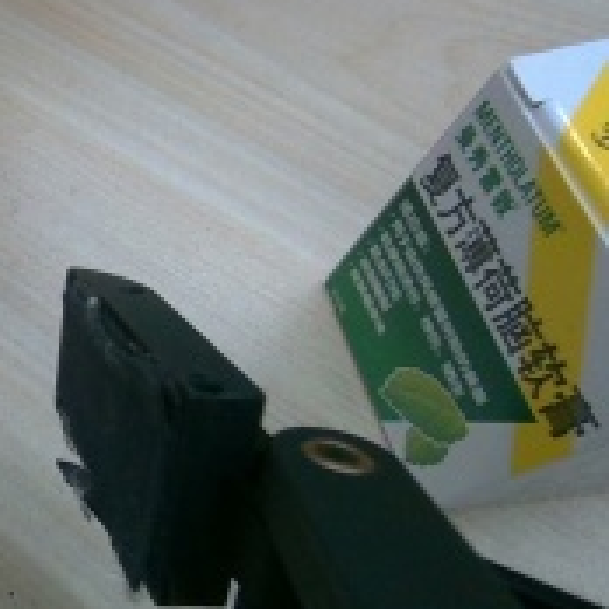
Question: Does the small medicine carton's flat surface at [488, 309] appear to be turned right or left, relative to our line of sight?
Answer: Left

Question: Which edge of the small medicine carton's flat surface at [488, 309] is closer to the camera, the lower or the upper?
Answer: Upper

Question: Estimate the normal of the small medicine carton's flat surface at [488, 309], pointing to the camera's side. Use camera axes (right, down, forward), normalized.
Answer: [-0.90, 0.16, -0.41]

